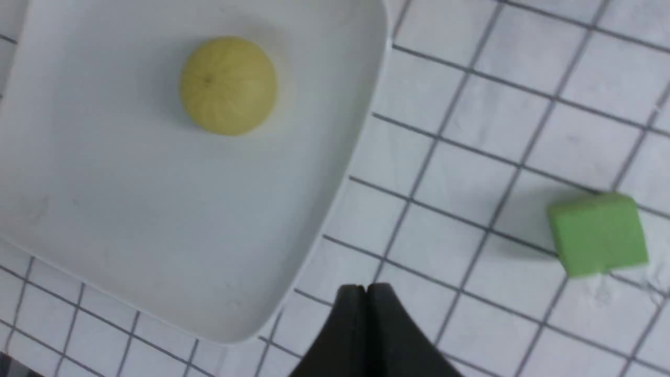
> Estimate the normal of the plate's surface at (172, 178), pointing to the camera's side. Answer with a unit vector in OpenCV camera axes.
x=-0.24, y=0.07, z=-0.97
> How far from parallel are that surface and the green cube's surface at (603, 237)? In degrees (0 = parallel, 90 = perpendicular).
3°
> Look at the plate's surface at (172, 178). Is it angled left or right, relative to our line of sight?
left
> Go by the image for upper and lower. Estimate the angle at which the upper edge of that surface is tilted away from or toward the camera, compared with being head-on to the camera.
toward the camera by 4°
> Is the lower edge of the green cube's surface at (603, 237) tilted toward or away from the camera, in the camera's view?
away from the camera
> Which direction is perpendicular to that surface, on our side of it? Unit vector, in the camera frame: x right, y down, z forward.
x=-0.28, y=0.08, z=-0.96
